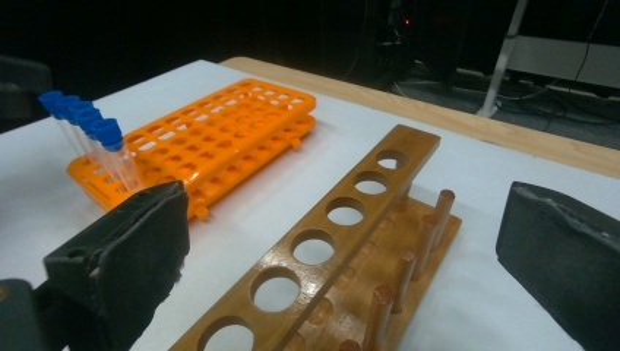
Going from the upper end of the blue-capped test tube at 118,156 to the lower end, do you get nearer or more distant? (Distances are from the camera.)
more distant
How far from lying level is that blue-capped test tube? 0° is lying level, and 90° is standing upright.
80 deg
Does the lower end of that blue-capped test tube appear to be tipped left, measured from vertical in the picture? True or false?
false
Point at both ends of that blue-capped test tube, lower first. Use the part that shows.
134,190 and 101,119
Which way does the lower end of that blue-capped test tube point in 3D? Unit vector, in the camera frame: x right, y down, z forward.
(-0.08, 0.70, 0.71)
